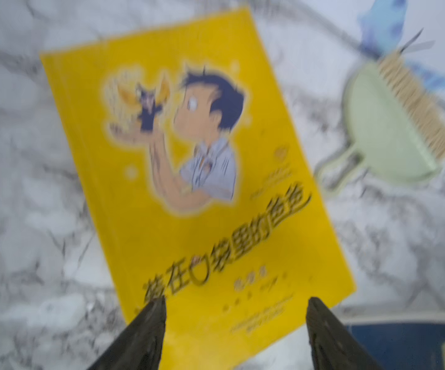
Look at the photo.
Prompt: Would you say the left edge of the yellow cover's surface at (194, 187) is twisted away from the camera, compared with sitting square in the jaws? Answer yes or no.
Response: no

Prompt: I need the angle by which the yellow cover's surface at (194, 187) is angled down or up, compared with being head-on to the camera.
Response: up by 8°

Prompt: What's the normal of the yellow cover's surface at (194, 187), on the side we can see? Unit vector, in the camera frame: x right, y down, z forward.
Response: x=0.20, y=-0.16, z=-0.97

